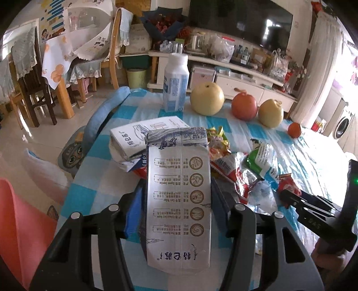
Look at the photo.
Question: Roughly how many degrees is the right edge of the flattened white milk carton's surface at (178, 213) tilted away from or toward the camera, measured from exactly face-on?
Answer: 2° away

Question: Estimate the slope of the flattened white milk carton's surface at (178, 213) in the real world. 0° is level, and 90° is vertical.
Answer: 26°

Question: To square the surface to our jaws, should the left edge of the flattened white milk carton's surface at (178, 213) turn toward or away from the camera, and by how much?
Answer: 0°

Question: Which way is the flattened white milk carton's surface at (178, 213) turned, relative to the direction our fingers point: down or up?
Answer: Up

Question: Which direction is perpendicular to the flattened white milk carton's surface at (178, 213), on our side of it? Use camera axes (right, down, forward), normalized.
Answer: (0.04, -0.32, -0.95)

